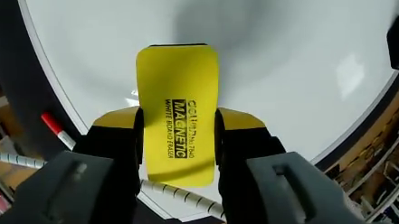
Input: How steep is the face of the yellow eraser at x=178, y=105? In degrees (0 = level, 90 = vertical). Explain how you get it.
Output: Normal (right, down, forward): x=0.03, y=0.39, z=-0.92
Up: x=0.01, y=0.43, z=-0.90
Result: 3 deg
